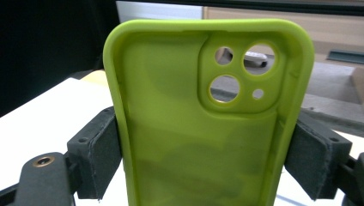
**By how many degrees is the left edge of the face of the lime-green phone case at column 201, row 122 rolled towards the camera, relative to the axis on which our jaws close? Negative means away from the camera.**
-4

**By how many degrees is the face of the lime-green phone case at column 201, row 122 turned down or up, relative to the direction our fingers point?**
3° down

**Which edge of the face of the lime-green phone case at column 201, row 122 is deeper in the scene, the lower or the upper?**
The lower edge

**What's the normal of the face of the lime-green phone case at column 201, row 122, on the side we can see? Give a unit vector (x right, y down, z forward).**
[-0.05, 0.35, -0.93]

